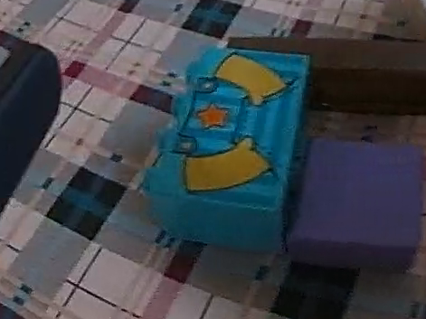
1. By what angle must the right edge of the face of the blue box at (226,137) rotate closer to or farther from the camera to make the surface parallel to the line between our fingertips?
turn it farther from the camera by 3°
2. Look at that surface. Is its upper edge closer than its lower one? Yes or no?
no
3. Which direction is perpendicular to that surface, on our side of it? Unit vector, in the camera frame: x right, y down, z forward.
(-0.13, -0.55, -0.82)
